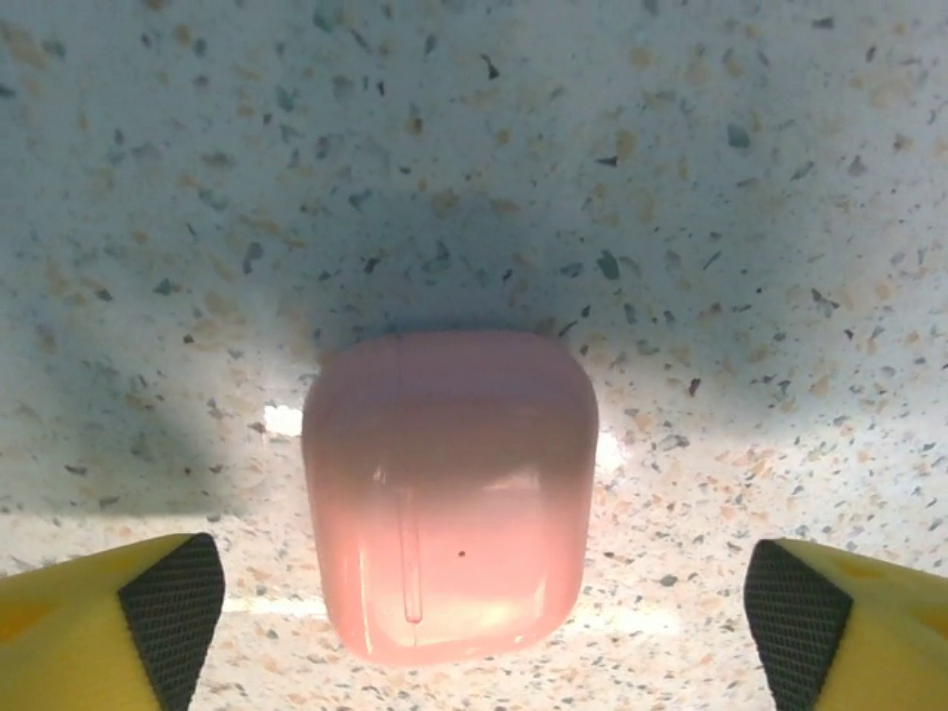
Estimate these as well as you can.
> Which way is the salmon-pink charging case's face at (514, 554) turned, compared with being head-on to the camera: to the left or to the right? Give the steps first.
Normal (right, down, forward): [0.27, 0.37, -0.89]
Result: To the right.
